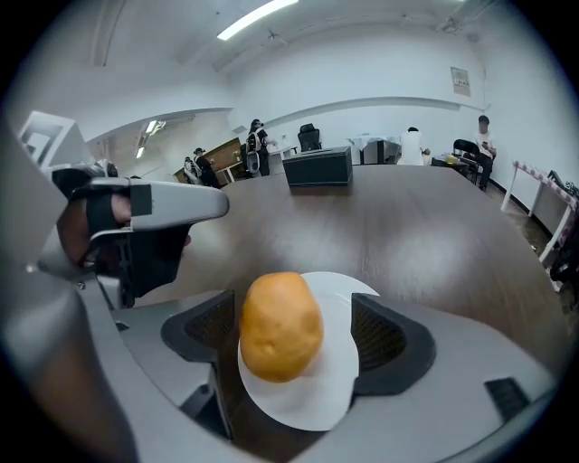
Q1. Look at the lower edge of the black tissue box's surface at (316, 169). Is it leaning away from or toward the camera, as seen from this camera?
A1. Away.

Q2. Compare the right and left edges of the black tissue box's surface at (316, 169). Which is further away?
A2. Left.

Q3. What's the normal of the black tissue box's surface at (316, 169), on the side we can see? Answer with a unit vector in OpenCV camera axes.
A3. [-0.49, 0.61, -0.62]

